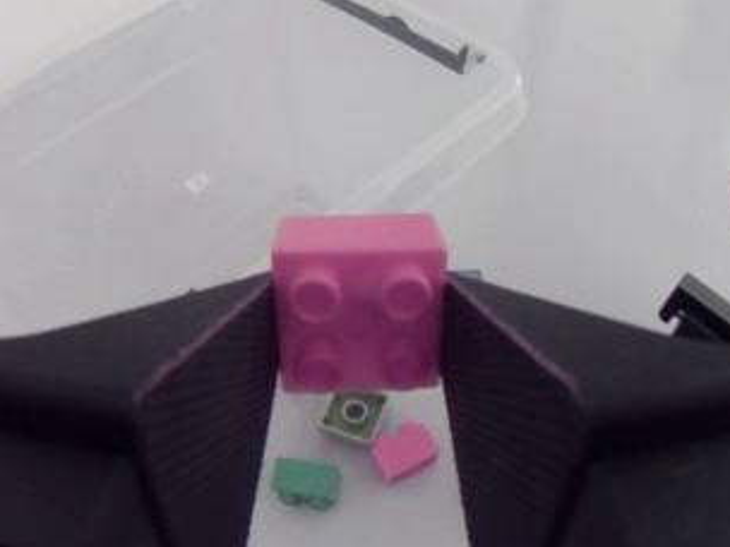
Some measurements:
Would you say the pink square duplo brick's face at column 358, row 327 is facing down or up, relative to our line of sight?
Down
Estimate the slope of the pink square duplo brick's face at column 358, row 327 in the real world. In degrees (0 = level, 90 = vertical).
51°
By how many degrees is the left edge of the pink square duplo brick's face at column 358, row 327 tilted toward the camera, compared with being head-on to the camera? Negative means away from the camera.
1
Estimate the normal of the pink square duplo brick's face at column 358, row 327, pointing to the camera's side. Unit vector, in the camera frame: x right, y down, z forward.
[0.03, 0.35, -0.94]
